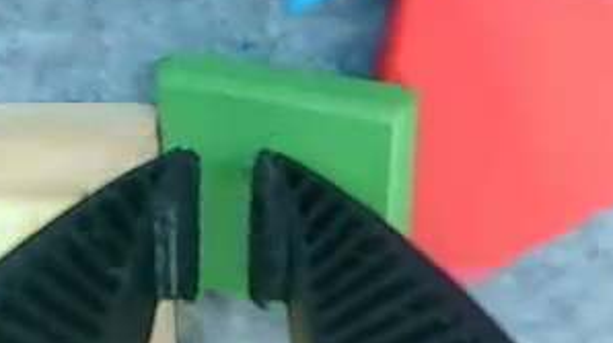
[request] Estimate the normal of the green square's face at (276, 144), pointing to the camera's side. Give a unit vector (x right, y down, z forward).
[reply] x=-0.34, y=0.51, z=-0.79
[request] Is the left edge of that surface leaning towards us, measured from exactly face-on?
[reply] No
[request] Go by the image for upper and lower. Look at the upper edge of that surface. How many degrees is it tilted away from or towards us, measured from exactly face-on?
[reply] Towards by 31 degrees
